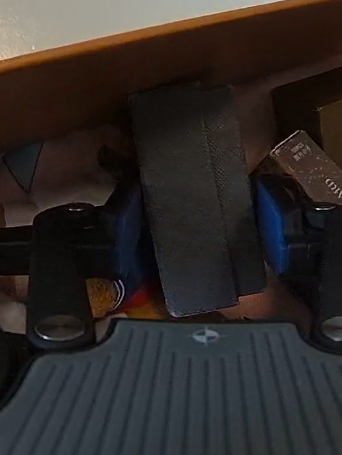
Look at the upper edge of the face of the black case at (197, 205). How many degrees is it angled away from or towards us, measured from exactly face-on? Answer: 4 degrees towards.
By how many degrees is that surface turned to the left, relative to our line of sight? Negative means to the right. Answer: -8
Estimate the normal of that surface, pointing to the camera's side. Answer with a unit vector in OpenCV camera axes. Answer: [0.08, 0.11, -0.99]
